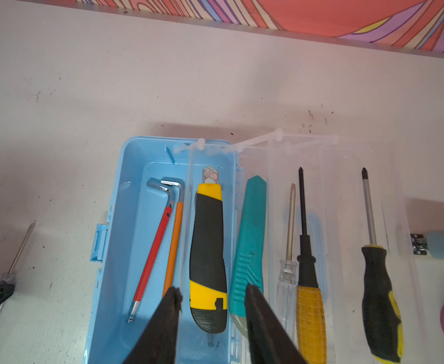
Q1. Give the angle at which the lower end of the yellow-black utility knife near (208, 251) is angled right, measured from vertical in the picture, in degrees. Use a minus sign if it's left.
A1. -1

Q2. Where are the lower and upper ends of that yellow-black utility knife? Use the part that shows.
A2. (207, 334) and (209, 182)

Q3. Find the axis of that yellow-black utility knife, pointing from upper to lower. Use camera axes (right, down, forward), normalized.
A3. x=0.01, y=0.95, z=-0.30

